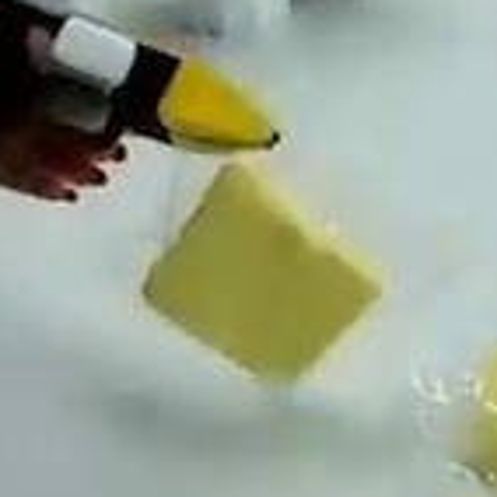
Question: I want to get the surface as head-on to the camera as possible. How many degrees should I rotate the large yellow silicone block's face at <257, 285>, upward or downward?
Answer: turn it upward by 25°

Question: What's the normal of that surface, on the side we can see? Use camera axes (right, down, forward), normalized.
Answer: (-0.18, 0.37, -0.91)

